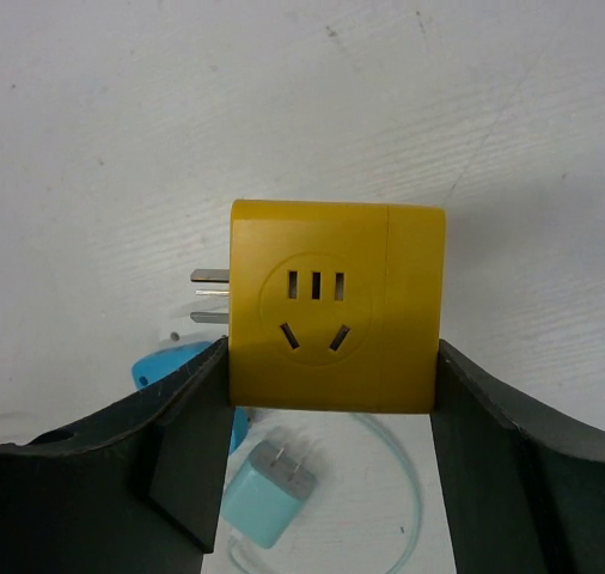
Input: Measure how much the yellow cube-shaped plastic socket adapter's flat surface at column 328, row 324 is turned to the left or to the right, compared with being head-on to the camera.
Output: To the left by 4 degrees
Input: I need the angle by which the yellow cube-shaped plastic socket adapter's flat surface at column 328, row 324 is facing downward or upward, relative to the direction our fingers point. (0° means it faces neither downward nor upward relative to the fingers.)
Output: Upward by 43 degrees
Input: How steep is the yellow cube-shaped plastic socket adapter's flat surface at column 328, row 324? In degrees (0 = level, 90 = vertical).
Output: 12 degrees
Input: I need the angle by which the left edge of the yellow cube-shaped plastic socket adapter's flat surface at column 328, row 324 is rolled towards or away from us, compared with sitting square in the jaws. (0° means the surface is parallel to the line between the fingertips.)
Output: Away from us by 3 degrees
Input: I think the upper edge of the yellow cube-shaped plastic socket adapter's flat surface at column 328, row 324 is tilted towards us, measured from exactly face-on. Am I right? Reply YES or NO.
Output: YES
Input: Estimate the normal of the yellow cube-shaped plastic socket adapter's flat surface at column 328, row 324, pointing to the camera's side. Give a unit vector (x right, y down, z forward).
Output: [-0.13, 0.11, -0.99]
